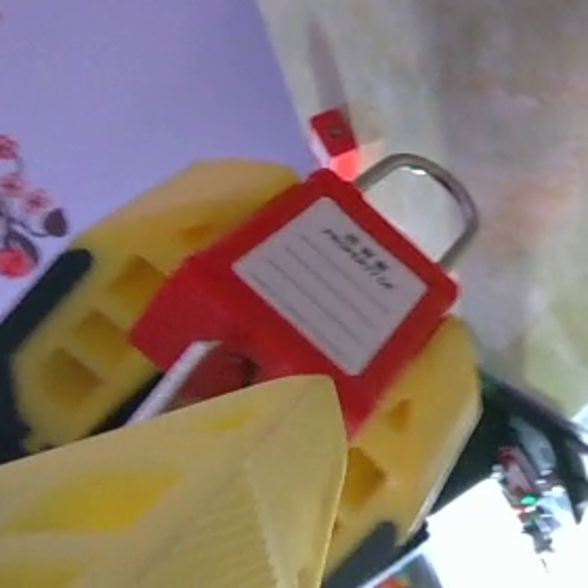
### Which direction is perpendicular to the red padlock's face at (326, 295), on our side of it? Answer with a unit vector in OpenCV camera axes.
x=0.43, y=-0.55, z=-0.71

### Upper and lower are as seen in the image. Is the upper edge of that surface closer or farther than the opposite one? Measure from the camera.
farther

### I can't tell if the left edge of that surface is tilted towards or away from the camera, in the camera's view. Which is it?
towards

